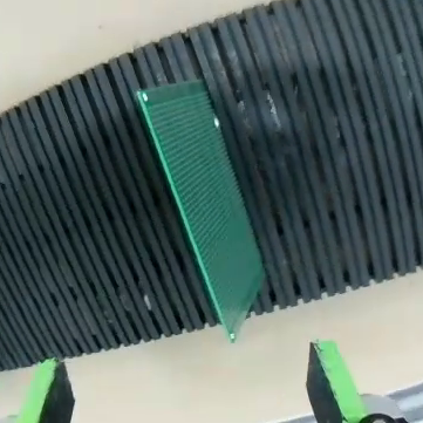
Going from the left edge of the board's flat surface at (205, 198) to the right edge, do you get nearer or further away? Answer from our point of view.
Further away.
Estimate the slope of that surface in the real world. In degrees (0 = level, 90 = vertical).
77°.
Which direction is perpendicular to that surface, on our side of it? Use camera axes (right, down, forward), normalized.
(0.90, -0.21, -0.39)
